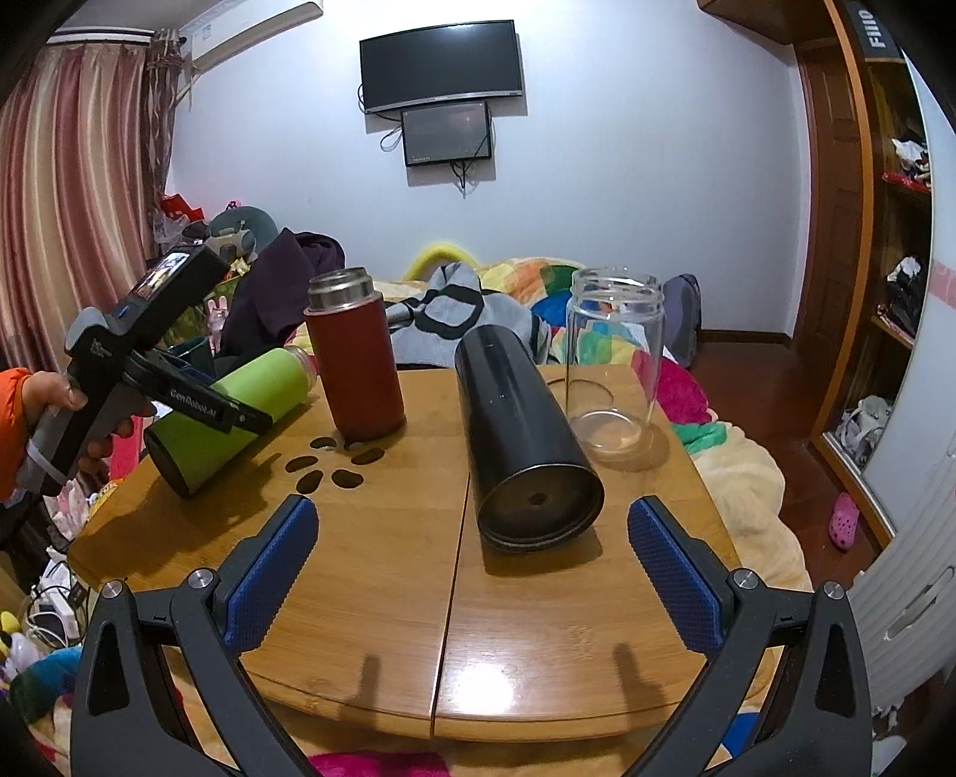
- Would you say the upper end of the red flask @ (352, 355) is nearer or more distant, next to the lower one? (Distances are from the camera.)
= nearer
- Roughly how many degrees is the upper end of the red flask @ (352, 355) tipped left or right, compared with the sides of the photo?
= left by 14°
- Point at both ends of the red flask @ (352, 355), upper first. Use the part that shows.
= (333, 271) and (375, 438)
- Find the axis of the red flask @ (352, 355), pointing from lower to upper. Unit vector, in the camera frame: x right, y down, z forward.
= x=-0.10, y=-0.88, z=-0.47
